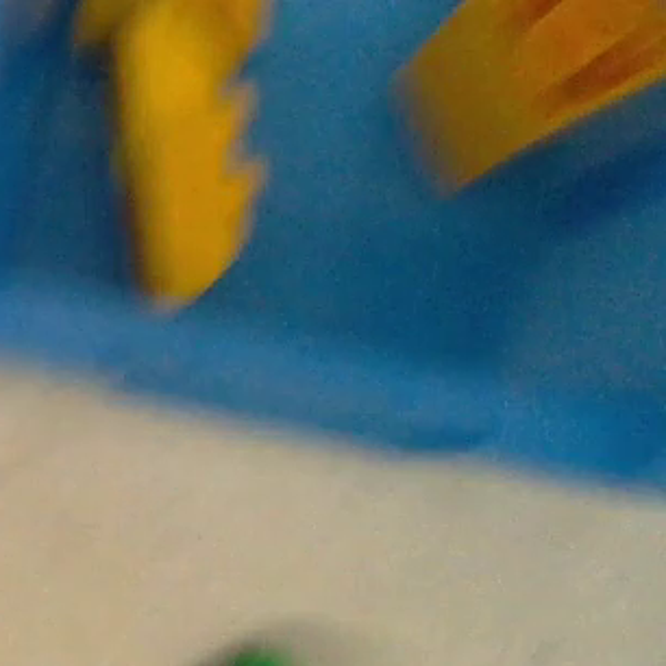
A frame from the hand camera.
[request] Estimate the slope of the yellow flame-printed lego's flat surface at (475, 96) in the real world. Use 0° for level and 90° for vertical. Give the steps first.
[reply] Normal (right, down, forward): x=-0.83, y=0.38, z=-0.42
Up: x=0.31, y=-0.12, z=-0.94
Result: 85 degrees
